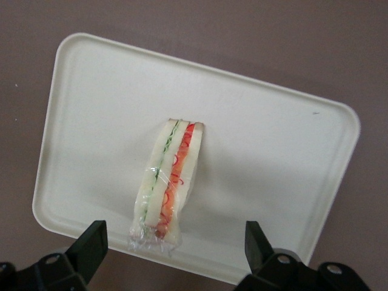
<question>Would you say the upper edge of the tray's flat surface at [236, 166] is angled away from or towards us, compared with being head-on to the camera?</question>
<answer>towards us</answer>
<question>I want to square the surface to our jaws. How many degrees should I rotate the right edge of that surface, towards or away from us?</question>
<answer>turn it away from us by 4 deg</answer>
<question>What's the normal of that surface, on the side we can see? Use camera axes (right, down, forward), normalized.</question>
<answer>[-0.08, 0.14, -0.99]</answer>
